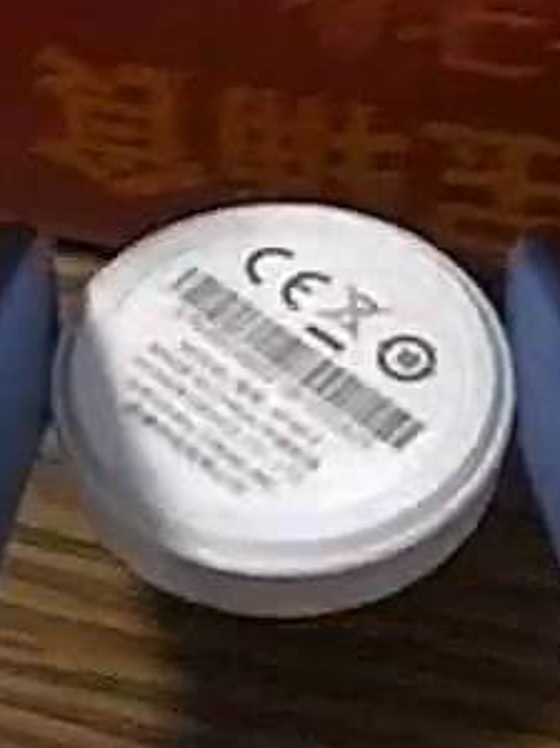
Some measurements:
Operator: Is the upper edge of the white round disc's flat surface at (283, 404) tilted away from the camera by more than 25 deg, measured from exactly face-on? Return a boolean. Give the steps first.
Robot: Normal (right, down, forward): x=0.01, y=-0.62, z=-0.78
Result: true
